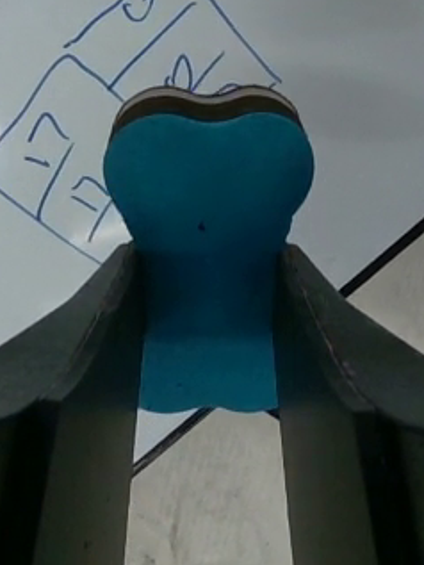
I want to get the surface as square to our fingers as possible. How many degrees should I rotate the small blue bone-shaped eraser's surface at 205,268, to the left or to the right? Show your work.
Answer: Normal (right, down, forward): (0.02, 0.61, -0.80)
Fingers: (0.00, -0.86, 0.51)
Result: turn it to the left by 2°
